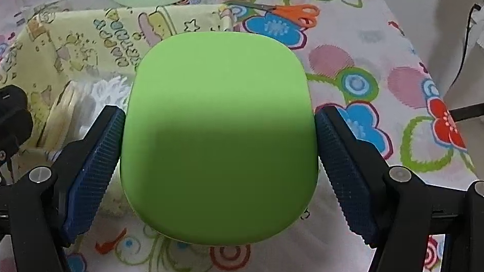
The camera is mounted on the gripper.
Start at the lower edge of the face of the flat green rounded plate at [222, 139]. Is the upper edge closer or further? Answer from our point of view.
further
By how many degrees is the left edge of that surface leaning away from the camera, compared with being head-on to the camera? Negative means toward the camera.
-1
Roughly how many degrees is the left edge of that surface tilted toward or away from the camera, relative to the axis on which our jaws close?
0 degrees
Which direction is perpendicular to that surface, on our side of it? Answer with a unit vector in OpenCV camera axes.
[0.06, -0.35, -0.93]
